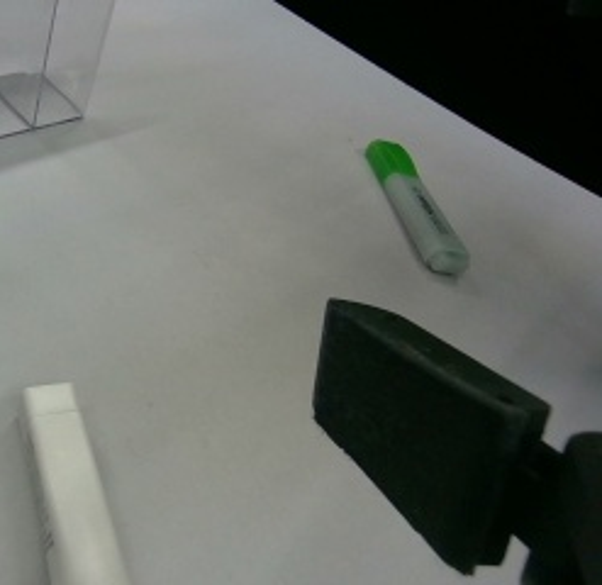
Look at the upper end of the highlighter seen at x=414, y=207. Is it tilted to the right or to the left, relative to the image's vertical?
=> left
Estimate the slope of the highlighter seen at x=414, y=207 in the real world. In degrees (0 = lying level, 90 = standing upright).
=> 0 degrees
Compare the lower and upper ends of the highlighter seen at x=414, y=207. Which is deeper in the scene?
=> upper
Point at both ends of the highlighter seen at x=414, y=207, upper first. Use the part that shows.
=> x=376, y=140 and x=453, y=276
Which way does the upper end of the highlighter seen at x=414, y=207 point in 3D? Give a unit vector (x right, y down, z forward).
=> x=-0.22, y=-0.76, z=0.61
